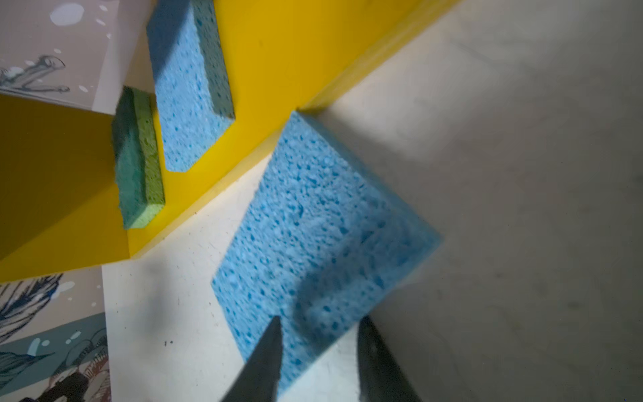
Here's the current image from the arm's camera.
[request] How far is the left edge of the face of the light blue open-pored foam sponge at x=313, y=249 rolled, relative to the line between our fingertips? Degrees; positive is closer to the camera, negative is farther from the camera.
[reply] -38
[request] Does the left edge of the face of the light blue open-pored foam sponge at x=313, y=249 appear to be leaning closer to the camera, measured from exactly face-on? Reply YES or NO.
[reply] NO
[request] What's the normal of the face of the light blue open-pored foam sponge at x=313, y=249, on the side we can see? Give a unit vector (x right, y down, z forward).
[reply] x=-0.61, y=0.05, z=-0.79
